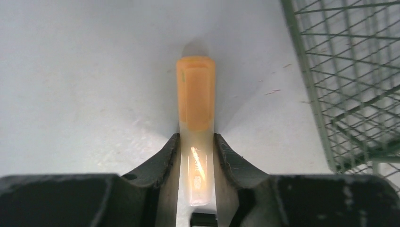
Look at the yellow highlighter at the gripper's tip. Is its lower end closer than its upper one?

No

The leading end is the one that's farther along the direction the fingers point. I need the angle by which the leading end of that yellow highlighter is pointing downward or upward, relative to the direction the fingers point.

Up by 64 degrees

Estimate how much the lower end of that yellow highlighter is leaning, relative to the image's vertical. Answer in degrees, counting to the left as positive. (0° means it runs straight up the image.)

-2

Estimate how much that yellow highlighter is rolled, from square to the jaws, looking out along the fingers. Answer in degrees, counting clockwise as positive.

-1

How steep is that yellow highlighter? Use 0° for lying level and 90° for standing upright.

0 degrees

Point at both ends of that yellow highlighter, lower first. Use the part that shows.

(199,205) and (195,55)

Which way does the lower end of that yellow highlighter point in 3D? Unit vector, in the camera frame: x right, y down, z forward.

[0.02, 0.91, 0.42]

